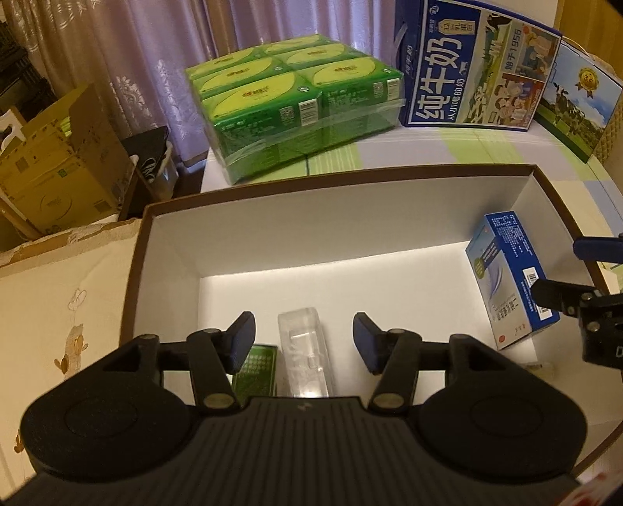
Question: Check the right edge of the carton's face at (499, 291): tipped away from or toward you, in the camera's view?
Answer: Toward

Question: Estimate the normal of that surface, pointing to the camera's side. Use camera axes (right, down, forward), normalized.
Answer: [-0.99, 0.13, -0.01]

